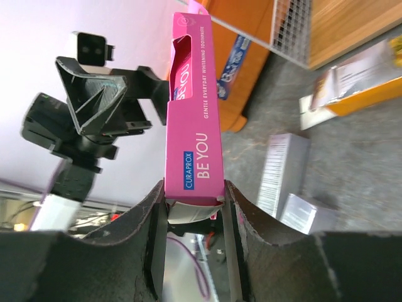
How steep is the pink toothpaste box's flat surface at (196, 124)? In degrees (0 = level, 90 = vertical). 70°.
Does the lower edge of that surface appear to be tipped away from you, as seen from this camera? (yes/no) No.
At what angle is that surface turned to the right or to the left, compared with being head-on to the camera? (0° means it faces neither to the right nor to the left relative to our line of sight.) 5° right.
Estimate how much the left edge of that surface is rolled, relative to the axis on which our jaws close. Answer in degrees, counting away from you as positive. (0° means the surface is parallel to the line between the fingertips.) -5
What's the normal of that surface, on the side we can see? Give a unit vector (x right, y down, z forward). (0.09, -0.48, -0.87)
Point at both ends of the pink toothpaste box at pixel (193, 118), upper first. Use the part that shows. (193, 1) and (193, 222)
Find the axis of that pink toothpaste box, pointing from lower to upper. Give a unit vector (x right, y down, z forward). (-0.02, -0.86, 0.50)
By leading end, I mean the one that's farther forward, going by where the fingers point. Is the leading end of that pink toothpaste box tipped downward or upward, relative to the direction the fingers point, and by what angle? 10° up.
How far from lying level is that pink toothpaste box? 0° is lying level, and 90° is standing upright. 2°.
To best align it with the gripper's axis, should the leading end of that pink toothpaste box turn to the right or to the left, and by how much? 0°.
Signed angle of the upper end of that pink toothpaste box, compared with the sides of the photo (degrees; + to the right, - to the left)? 0
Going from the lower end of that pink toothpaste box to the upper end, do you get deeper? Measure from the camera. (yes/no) Yes.
